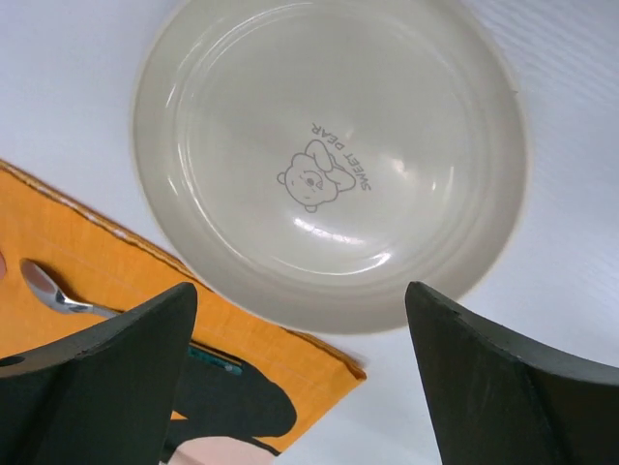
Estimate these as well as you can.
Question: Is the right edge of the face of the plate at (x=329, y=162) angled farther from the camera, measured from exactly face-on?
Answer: no

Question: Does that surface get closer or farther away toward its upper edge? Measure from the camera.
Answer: closer

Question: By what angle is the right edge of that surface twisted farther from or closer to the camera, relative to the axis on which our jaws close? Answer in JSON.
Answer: {"direction": "closer", "degrees": 14}

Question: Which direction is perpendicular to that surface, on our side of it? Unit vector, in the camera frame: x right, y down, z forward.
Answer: x=-0.24, y=0.51, z=-0.83

